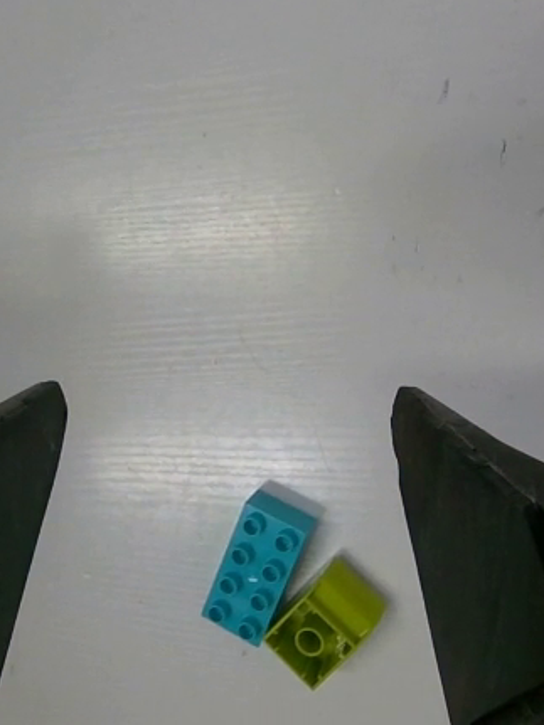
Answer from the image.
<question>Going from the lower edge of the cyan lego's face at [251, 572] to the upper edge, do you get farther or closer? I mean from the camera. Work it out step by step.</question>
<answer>Normal (right, down, forward): x=-0.28, y=0.12, z=-0.95
Result: Closer.</answer>
